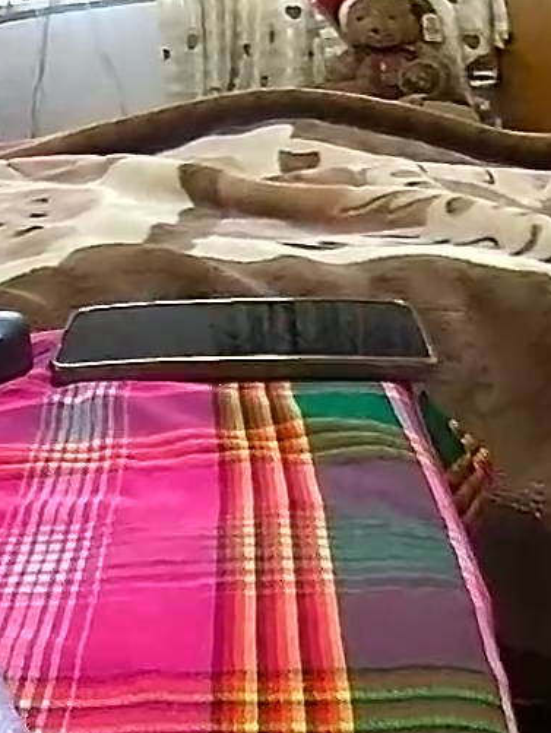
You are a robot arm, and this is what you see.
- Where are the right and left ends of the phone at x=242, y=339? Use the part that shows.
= x=435, y=345 and x=48, y=348
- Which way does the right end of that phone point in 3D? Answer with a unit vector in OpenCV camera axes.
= (1.00, -0.02, -0.01)
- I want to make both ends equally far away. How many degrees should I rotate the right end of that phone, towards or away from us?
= turn it away from us by 2°
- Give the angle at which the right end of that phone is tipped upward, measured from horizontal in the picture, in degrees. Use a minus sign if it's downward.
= 0
